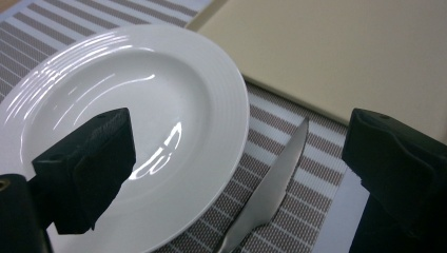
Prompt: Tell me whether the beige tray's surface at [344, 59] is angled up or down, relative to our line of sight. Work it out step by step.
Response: Normal (right, down, forward): [-0.07, -0.49, -0.87]
Result: up

